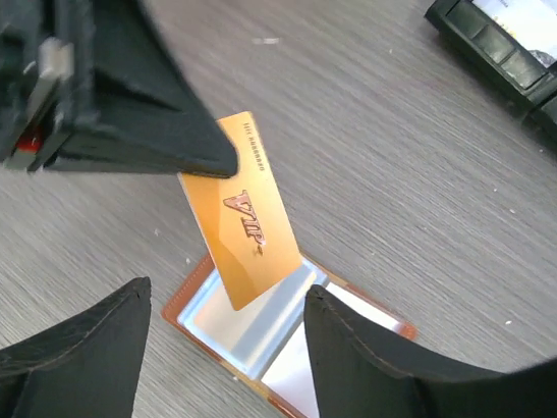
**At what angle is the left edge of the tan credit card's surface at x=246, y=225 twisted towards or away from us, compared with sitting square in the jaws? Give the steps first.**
Normal (right, down, forward): [0.69, -0.12, -0.71]
Line between the fingertips: [0.99, 0.01, 0.11]
Result: Towards by 37 degrees.

